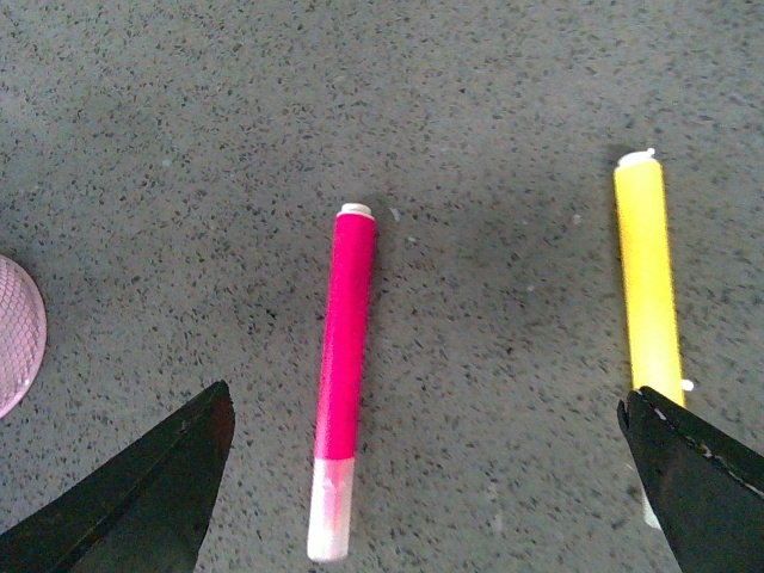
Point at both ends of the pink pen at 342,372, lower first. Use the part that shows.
324,561 and 358,204

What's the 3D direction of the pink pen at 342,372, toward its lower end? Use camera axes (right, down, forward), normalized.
(-0.09, 0.99, -0.13)

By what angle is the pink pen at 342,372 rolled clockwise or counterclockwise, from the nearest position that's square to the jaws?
clockwise by 5 deg

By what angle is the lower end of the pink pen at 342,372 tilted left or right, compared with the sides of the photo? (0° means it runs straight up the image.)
left by 5 deg

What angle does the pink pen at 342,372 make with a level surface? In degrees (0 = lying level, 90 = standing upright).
0 deg

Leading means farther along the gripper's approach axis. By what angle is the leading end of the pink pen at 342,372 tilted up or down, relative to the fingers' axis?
up by 53 deg

